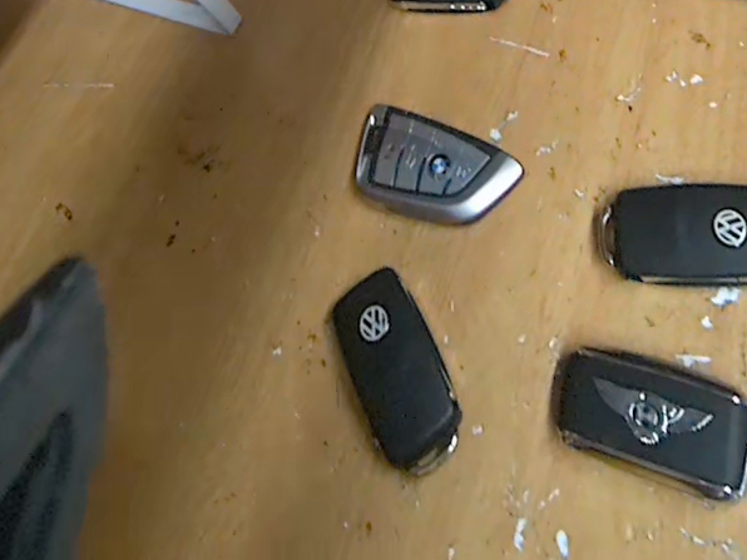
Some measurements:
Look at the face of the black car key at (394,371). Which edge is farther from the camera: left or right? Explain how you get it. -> Normal (right, down, forward): [-0.33, -0.27, -0.90]
Result: Left.
